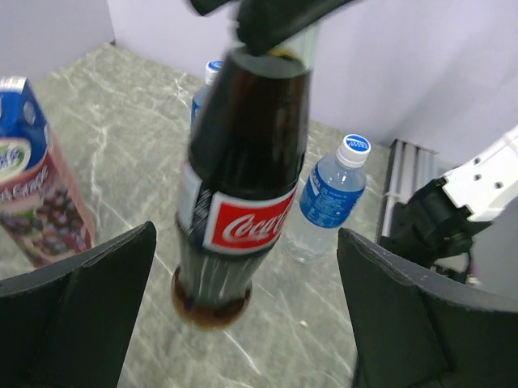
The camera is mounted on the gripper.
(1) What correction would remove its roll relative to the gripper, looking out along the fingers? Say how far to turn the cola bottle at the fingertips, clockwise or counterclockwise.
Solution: turn it 14° counterclockwise
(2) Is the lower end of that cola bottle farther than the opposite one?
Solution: yep
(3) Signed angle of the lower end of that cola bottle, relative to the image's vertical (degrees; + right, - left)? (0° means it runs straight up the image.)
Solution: -15
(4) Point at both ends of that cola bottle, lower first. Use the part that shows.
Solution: x=202, y=327 and x=283, y=16
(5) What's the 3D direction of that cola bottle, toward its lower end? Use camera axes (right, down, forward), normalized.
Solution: x=-0.24, y=0.76, z=0.61
